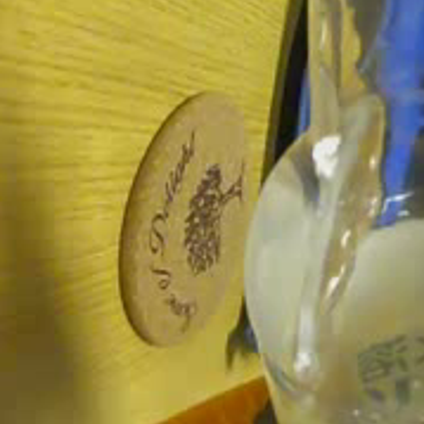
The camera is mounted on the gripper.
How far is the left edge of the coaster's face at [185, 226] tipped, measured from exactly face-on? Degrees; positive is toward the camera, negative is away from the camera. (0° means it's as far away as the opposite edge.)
67
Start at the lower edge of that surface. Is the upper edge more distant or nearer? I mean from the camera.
Nearer
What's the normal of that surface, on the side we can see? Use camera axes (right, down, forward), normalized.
x=0.91, y=0.21, z=-0.35
